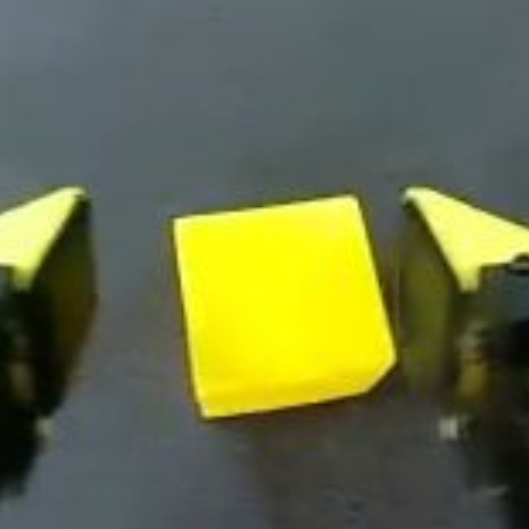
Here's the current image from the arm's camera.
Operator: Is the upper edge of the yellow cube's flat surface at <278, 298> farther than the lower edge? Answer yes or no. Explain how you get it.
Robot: Normal (right, down, forward): x=0.01, y=-0.33, z=-0.94
Result: yes
